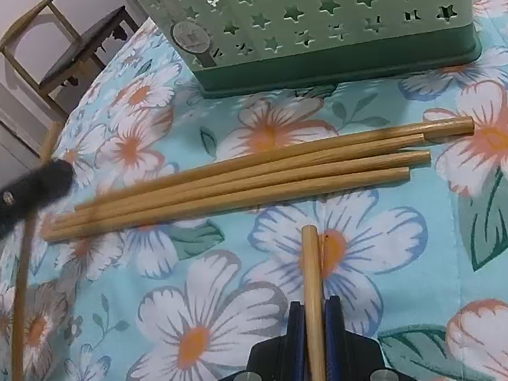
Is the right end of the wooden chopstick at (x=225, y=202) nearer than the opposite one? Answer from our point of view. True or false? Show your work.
Ends: right (x=409, y=173); left (x=45, y=239)
Axis, left to right (right, down, forward): x=0.89, y=-0.16, z=-0.43
Result: true

